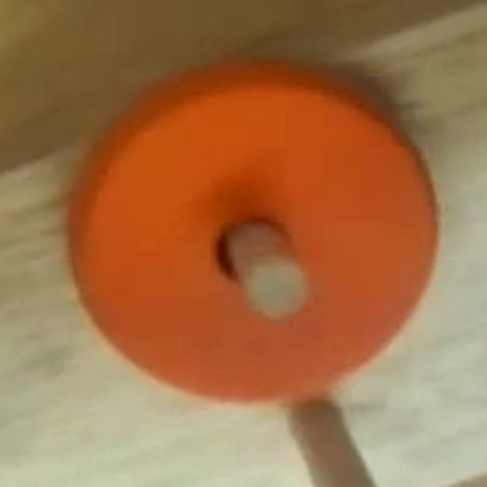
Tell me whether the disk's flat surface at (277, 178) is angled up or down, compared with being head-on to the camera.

Down.

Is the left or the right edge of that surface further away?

The right edge.

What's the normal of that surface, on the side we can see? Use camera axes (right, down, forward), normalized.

(0.17, 0.38, -0.91)

